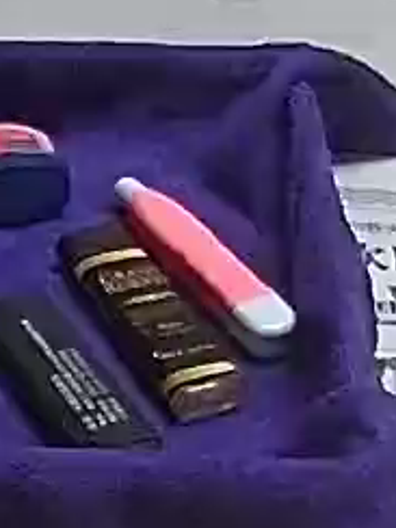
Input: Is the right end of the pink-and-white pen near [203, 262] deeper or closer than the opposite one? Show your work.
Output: Ends: right [288, 343]; left [116, 182]
Axis, left to right (right, down, forward): x=0.53, y=0.51, z=-0.68
Result: Closer.
